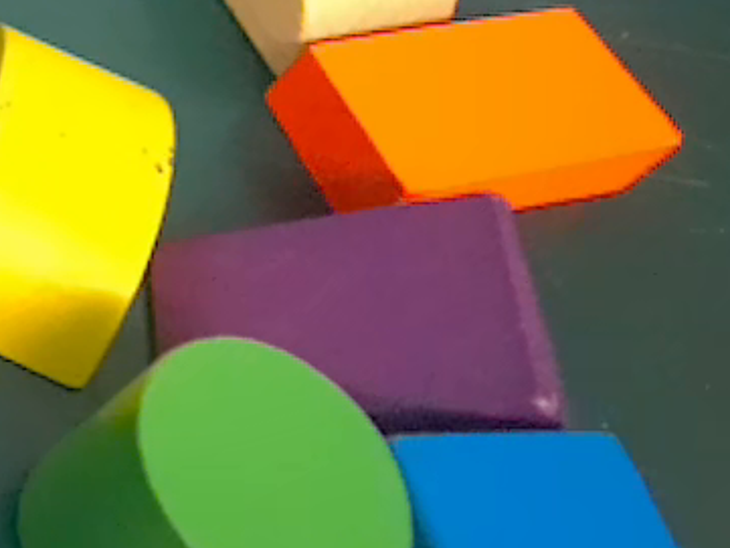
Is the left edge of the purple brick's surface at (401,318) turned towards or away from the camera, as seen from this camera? away
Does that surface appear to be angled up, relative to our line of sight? yes
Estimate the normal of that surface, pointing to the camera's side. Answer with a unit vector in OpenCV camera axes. (-0.15, -0.49, -0.86)
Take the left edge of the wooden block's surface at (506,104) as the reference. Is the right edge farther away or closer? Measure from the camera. farther away
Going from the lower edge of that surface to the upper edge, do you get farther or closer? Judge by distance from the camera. farther
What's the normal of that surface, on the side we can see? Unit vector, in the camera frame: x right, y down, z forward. (0.54, -0.46, -0.71)
